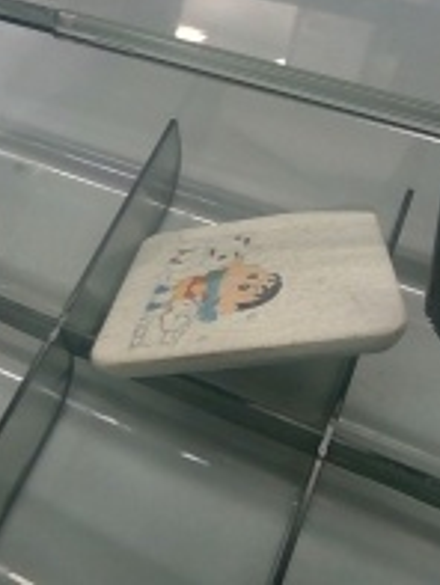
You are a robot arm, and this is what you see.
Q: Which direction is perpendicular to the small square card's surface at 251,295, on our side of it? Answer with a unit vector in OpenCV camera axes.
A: (-0.19, -0.83, -0.52)
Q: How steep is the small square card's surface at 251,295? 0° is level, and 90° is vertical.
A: 34 degrees.
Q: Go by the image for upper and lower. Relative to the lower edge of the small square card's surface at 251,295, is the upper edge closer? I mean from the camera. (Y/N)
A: N
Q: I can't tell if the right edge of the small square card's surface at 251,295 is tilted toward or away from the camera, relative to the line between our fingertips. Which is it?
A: Toward the camera.
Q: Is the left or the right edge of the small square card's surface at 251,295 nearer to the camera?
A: The right edge.
